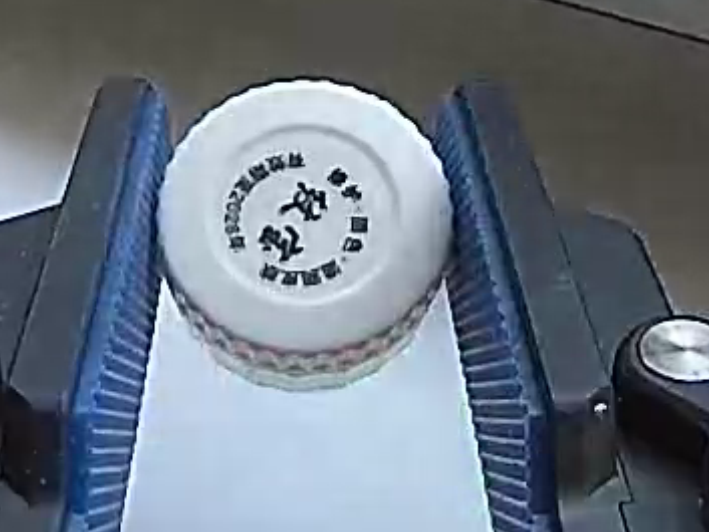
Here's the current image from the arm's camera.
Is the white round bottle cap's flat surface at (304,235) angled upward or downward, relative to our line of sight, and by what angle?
9 degrees up
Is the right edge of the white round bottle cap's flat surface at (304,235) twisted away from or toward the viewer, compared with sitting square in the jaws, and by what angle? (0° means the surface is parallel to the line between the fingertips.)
2 degrees toward
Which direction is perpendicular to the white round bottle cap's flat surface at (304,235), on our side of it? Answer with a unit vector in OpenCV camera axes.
[0.03, -0.14, -0.99]
